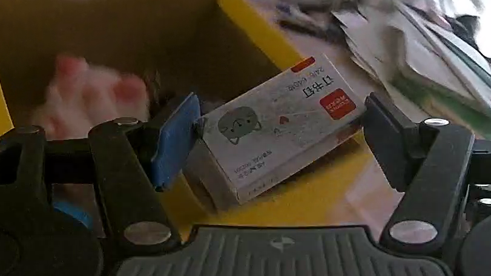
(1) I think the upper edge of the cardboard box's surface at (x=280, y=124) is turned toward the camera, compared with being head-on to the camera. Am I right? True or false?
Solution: false
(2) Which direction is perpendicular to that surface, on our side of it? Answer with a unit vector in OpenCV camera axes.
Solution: x=-0.07, y=-0.42, z=-0.90
